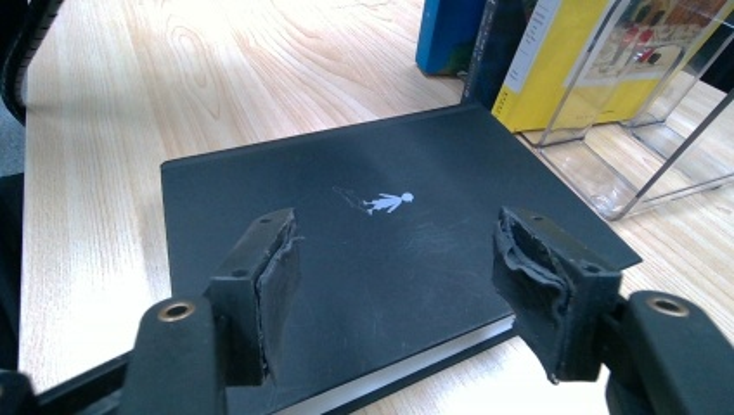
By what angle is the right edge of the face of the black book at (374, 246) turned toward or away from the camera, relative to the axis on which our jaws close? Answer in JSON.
{"direction": "away", "degrees": 3}

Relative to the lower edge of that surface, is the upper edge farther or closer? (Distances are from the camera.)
Farther.

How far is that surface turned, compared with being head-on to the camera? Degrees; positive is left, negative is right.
-6

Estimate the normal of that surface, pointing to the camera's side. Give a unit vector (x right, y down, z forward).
x=0.06, y=-0.66, z=-0.75

